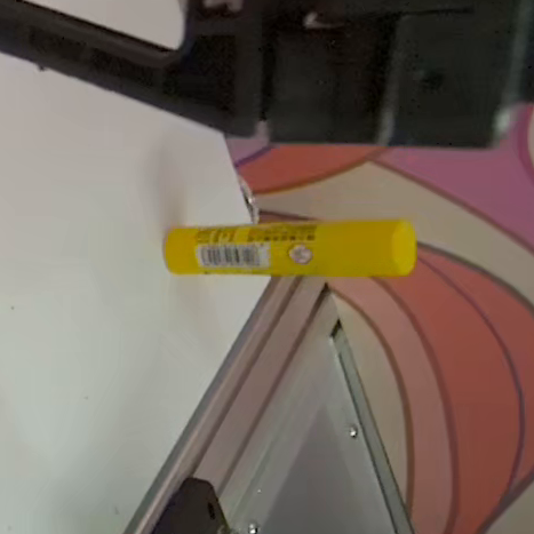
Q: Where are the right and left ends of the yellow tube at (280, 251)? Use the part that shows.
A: (417, 249) and (163, 252)
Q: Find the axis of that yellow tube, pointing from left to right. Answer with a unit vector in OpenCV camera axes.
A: [0.95, -0.01, -0.32]
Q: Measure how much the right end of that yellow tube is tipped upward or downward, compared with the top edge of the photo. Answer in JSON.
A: {"direction": "up", "degrees": 1}
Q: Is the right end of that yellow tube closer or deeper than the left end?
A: closer
